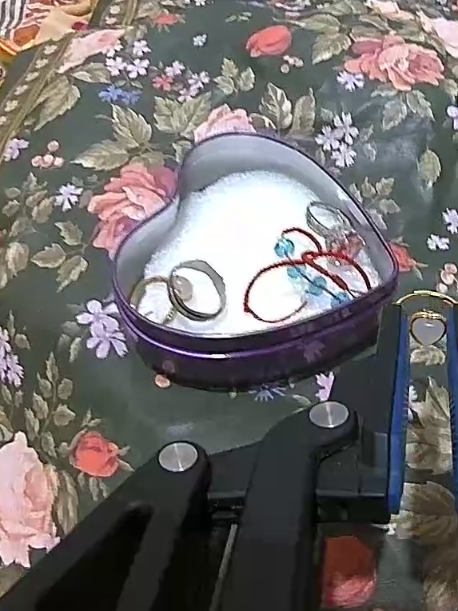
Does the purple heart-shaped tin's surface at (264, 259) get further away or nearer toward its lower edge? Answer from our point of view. Nearer
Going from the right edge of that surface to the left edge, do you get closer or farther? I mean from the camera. Farther
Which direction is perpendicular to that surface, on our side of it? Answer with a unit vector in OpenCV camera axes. [-0.19, -0.56, -0.81]
